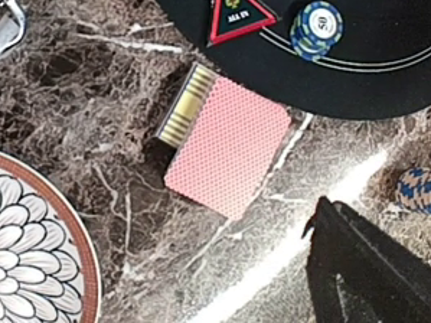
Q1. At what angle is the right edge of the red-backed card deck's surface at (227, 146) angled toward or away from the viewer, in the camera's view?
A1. 18 degrees away

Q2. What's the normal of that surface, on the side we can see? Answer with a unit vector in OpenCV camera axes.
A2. (0.28, 0.02, -0.96)

